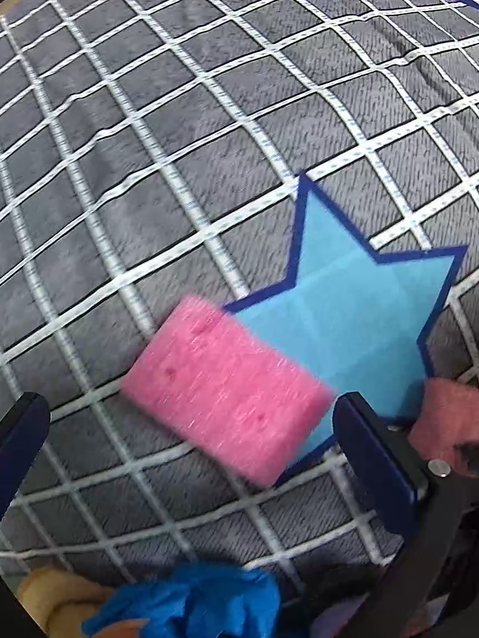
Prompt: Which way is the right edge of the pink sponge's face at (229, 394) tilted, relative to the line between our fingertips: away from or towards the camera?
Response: towards the camera

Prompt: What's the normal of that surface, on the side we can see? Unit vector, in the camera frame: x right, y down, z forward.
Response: [-0.05, -0.01, -1.00]

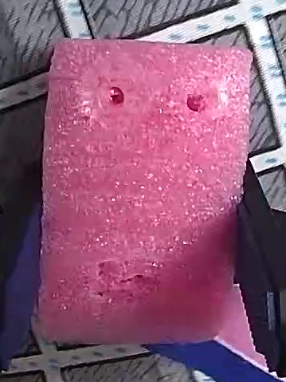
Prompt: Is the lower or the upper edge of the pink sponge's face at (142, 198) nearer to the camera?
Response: the upper edge

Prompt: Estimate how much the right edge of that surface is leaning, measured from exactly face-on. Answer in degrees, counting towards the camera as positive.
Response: -2

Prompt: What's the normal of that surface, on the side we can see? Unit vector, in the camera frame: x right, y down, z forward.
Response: [0.03, 0.27, -0.96]

